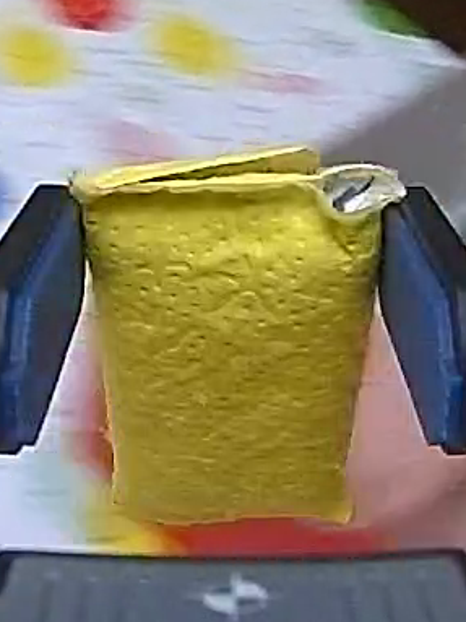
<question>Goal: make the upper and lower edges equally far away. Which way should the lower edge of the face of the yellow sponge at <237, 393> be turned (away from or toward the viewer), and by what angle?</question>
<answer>Turn it toward the viewer by 31 deg.</answer>
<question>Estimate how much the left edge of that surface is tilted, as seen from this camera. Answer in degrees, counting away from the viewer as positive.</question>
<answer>3</answer>
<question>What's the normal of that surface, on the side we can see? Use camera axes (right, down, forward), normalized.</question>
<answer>x=-0.04, y=0.45, z=-0.89</answer>
